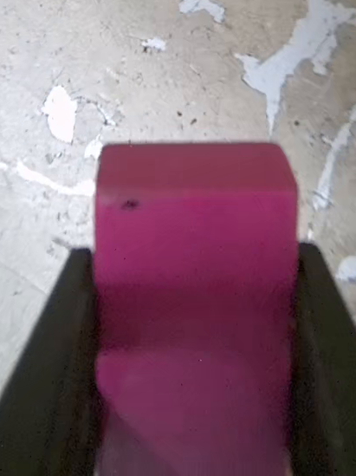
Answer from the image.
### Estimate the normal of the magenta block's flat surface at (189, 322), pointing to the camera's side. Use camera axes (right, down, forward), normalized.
x=-0.01, y=0.44, z=-0.90

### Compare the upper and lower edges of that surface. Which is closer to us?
upper

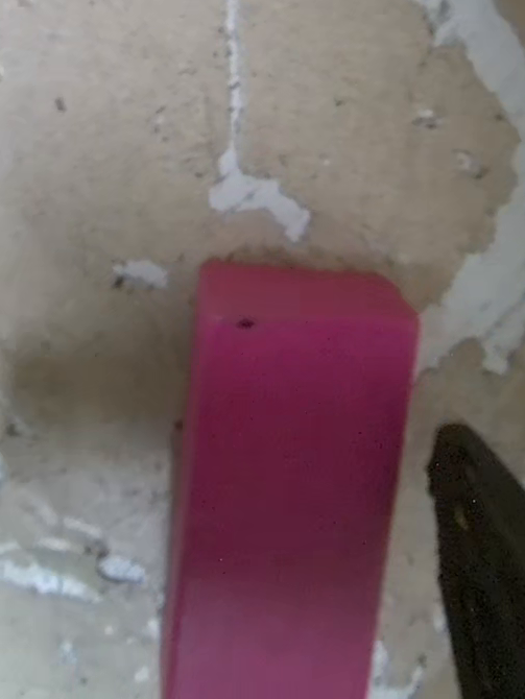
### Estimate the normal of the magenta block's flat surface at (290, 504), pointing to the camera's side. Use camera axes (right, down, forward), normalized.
x=0.14, y=0.47, z=-0.87

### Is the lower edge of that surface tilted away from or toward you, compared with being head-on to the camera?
away

